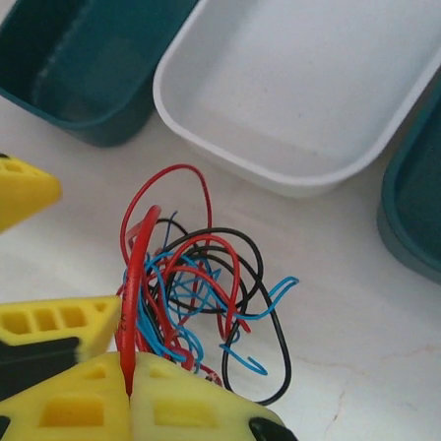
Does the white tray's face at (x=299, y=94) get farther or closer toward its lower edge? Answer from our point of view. closer
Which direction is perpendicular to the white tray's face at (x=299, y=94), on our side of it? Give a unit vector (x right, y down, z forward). (-0.09, -0.25, -0.96)
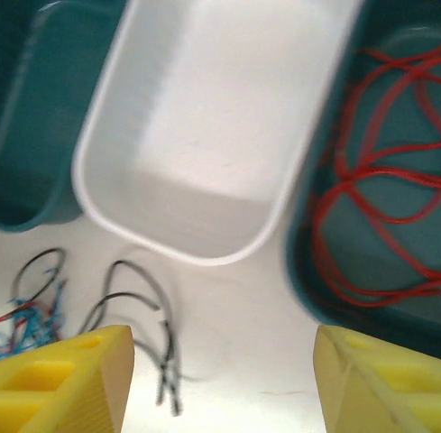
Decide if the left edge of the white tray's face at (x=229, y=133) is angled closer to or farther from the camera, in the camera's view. farther from the camera
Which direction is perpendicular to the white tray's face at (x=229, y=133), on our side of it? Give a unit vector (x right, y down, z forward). (-0.26, -0.07, -0.96)
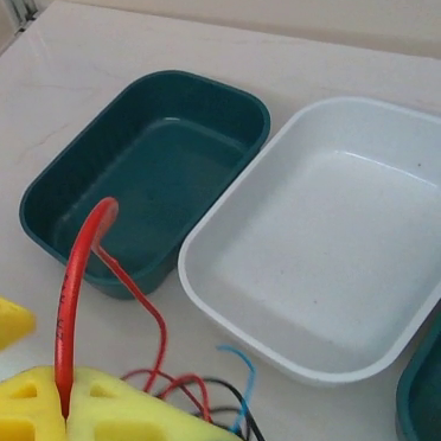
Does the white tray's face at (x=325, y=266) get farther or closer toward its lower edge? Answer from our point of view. closer
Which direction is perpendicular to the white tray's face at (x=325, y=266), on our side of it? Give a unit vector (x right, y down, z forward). (-0.05, -0.53, -0.85)
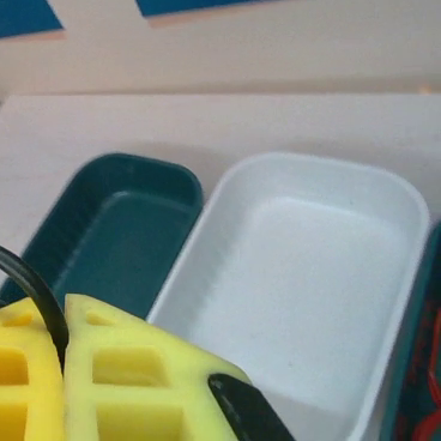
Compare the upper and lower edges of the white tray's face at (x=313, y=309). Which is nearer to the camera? the lower edge
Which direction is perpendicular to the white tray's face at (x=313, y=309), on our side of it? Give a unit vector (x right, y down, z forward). (-0.24, -0.50, -0.83)
